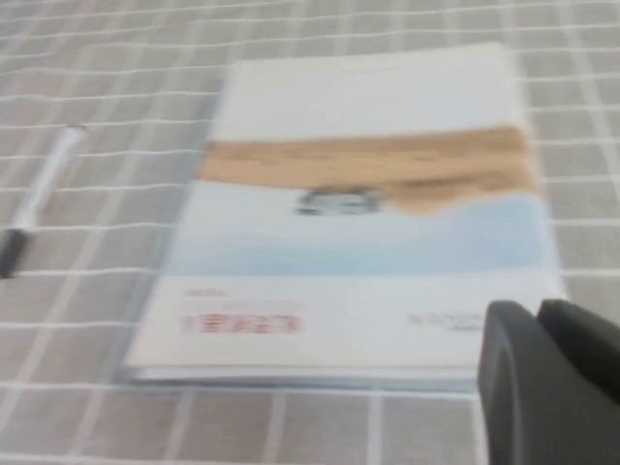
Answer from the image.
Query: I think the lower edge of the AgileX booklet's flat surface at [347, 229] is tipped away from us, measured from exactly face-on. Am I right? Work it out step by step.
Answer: Normal (right, down, forward): [-0.12, -0.68, -0.72]
Result: Nope
